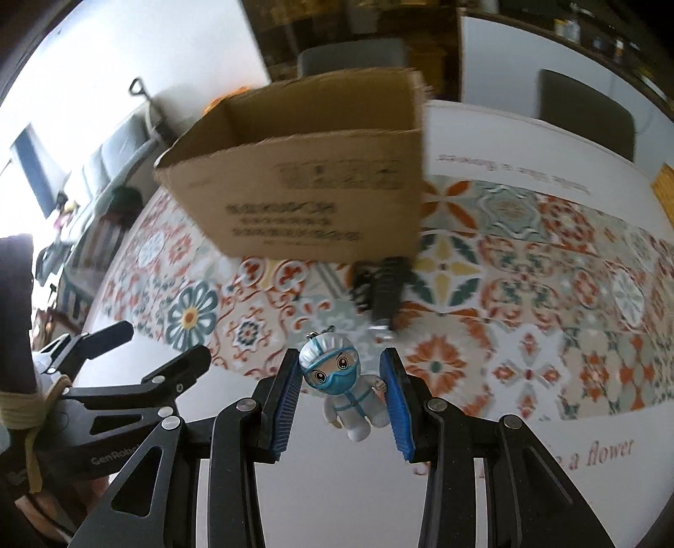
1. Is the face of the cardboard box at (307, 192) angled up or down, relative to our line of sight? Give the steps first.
Normal (right, down, forward): (-0.22, 0.86, -0.45)
Result: Down
